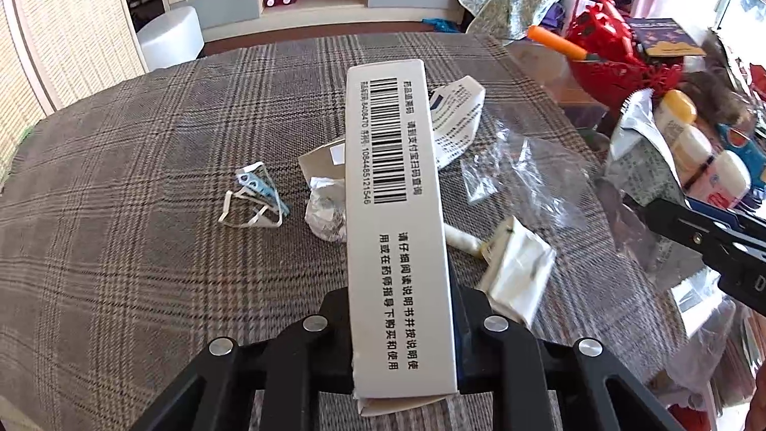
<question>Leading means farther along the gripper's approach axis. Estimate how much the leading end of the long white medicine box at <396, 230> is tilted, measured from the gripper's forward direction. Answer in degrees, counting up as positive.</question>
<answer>56</answer>
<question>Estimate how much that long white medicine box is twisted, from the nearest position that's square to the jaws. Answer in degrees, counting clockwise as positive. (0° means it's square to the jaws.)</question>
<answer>-6</answer>
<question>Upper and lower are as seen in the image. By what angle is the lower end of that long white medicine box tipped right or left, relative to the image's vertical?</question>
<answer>5 degrees right</answer>
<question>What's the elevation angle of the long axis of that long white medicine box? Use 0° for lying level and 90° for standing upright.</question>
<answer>18 degrees</answer>
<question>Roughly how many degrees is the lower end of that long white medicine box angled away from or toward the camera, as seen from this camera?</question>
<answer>15 degrees toward the camera</answer>
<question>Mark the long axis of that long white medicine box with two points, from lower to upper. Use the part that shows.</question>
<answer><411, 399> and <384, 61></answer>
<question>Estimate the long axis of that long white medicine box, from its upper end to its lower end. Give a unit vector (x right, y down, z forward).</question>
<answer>[0.07, 0.97, -0.24]</answer>
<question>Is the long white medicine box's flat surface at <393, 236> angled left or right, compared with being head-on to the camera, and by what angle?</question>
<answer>5 degrees left</answer>
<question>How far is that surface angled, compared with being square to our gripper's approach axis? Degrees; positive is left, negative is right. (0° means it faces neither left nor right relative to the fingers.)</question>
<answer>4</answer>
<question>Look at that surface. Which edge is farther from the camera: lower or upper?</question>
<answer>The upper edge</answer>
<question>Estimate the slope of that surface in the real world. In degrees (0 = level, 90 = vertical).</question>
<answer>20 degrees</answer>
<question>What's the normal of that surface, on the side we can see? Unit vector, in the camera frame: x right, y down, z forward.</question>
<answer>[-0.11, -0.24, -0.96]</answer>
